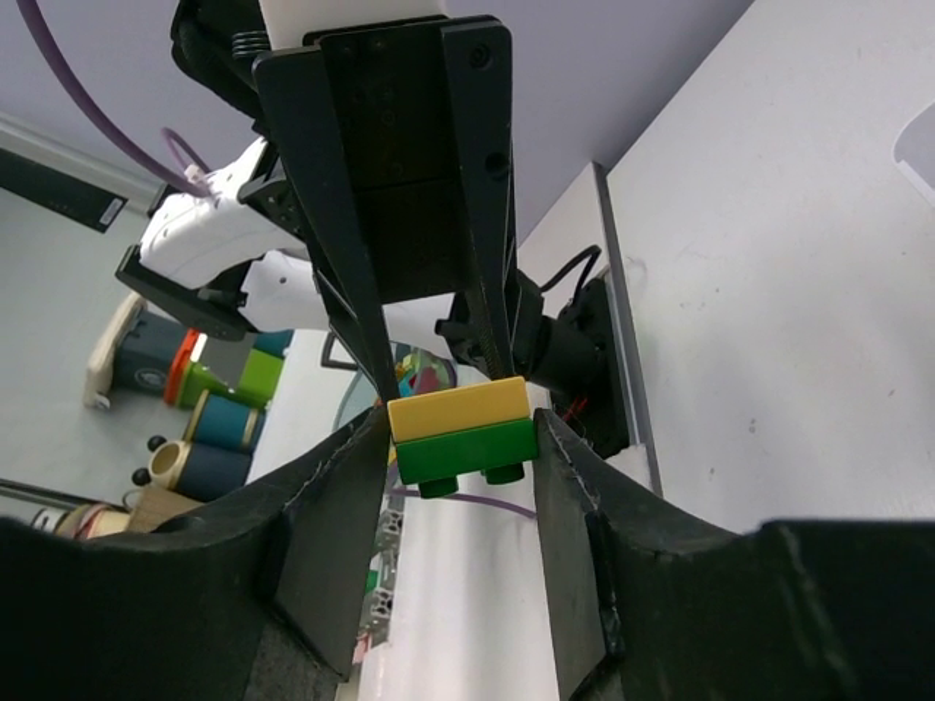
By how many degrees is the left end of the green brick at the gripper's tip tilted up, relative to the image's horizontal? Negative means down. -11
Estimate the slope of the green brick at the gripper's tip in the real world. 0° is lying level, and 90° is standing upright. 54 deg
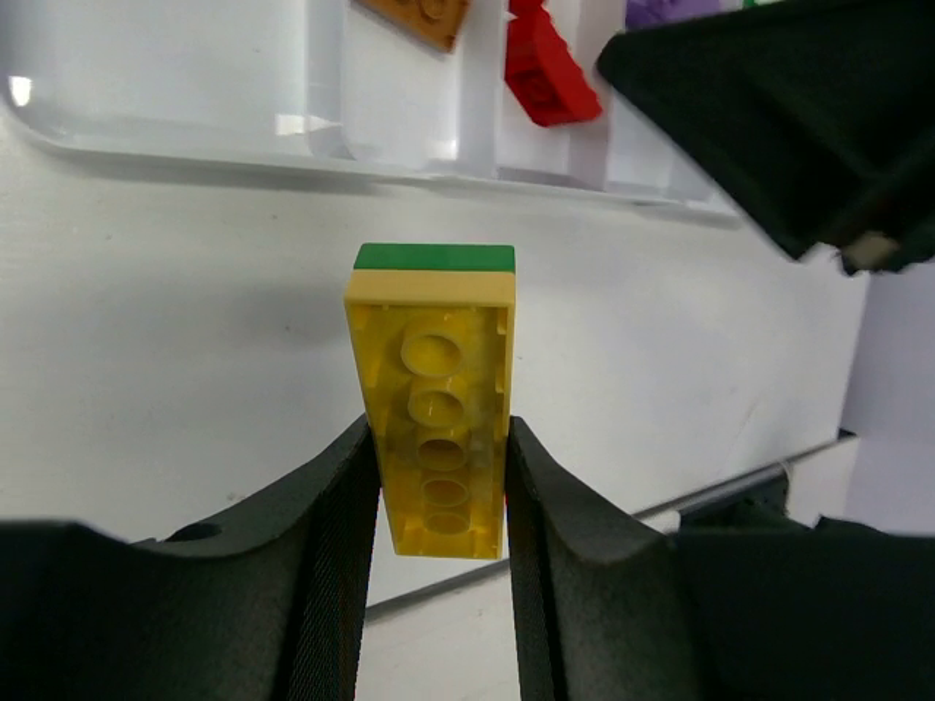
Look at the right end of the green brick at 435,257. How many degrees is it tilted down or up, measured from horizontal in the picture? Down by 1 deg
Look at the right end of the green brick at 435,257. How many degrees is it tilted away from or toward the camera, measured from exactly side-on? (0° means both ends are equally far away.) Toward by 4 deg
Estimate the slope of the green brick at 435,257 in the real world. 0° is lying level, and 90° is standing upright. 37 deg
